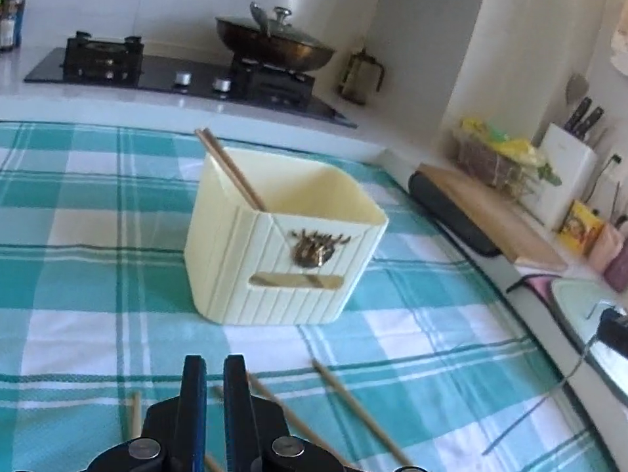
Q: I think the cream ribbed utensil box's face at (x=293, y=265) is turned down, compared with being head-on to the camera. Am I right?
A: yes
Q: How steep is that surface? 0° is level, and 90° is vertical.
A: 90 degrees
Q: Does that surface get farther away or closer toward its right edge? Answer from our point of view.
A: farther away
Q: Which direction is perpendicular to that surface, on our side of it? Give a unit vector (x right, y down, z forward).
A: [0.35, 0.59, -0.73]
